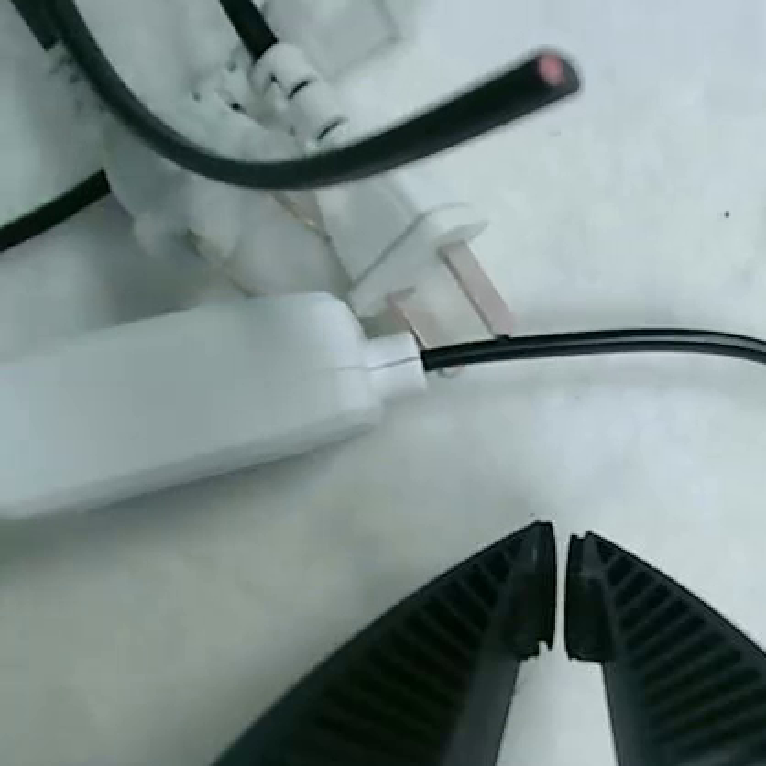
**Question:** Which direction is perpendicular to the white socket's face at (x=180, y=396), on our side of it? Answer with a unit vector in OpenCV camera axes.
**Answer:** x=-0.08, y=-0.19, z=-0.98

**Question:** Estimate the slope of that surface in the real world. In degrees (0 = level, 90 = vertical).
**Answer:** 4 deg

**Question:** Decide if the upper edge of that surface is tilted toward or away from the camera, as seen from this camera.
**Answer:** away

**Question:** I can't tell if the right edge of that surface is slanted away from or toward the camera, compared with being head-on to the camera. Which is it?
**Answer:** toward

